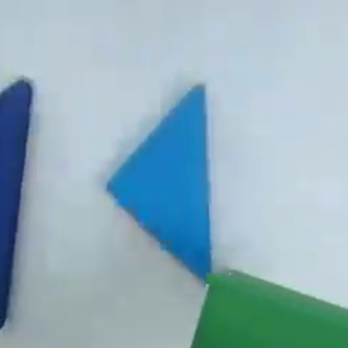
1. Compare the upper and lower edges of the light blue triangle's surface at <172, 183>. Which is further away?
Lower.
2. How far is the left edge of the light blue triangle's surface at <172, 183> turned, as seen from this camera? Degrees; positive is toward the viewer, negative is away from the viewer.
-8
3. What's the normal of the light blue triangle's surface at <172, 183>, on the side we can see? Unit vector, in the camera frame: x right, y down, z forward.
x=-0.13, y=0.22, z=-0.97
